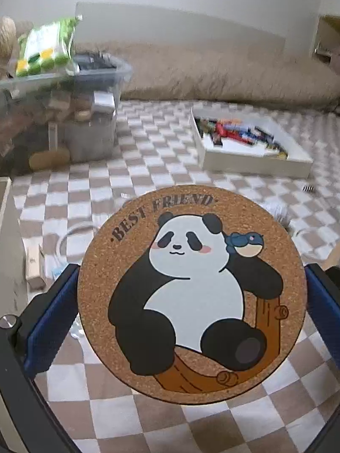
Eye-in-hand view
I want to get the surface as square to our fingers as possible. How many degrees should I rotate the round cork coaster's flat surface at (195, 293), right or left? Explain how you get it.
Normal (right, down, forward): [-0.03, -0.37, -0.93]
Fingers: [0.06, -0.38, 0.92]
Result: turn it 2 deg left
